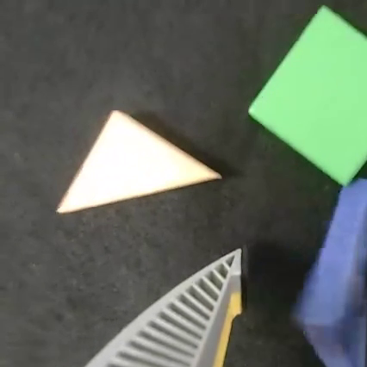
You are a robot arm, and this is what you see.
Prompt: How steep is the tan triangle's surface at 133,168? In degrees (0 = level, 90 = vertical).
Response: 1 degree

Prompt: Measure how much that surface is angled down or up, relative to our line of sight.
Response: down by 1 degree

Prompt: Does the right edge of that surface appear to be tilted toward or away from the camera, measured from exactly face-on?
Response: toward

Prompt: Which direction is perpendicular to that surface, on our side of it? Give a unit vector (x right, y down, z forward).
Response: x=-0.28, y=0.05, z=-0.96

